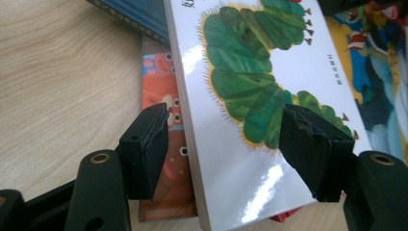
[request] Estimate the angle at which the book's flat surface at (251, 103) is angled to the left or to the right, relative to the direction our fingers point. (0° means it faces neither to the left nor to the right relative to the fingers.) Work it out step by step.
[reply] Normal (right, down, forward): (0.31, -0.27, -0.91)
Fingers: (0.00, -0.30, 0.95)
Result: 22° right.
